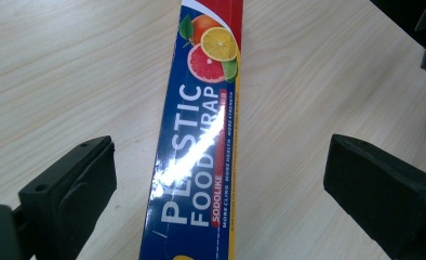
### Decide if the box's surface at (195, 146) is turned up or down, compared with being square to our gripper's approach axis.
Up

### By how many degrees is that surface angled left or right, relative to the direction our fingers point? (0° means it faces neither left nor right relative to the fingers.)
12 deg right

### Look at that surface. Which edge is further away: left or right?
Right

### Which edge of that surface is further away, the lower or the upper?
Upper

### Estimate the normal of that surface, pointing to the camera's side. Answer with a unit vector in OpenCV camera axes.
(0.22, -0.36, -0.90)

